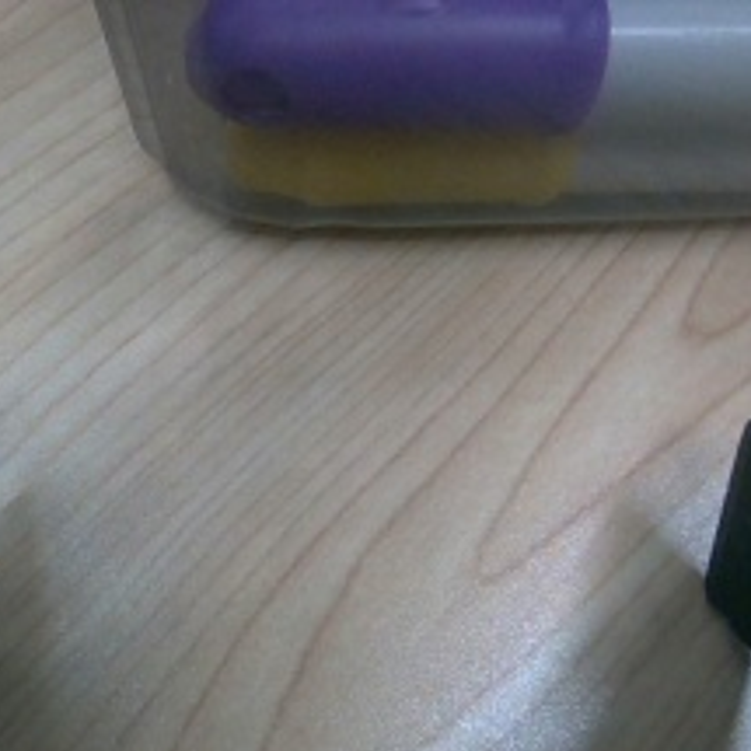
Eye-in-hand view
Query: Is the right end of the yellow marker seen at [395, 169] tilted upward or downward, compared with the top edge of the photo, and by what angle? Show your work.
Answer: Ends: right [573, 173]; left [228, 165]
Result: Down by 1 degree.
